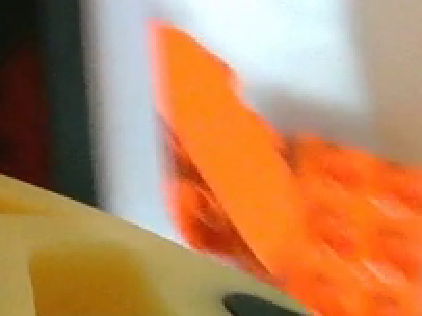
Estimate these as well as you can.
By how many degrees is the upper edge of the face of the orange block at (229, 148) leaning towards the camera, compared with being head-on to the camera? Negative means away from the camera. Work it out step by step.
Normal (right, down, forward): (0.48, -0.02, -0.88)
Result: -2
